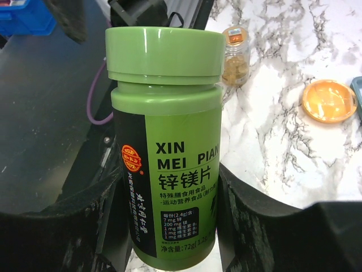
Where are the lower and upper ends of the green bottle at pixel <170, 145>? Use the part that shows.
<178, 270> and <162, 25>
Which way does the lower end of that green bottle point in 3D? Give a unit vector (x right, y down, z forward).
[0.04, 0.94, 0.34]
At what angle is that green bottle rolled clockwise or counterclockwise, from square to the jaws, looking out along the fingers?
CCW by 2 deg
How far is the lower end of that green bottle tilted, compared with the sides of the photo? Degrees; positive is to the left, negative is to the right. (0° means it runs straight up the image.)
-4
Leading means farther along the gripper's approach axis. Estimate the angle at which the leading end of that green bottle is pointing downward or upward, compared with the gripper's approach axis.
up by 61 deg
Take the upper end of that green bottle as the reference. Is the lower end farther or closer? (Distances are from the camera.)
farther
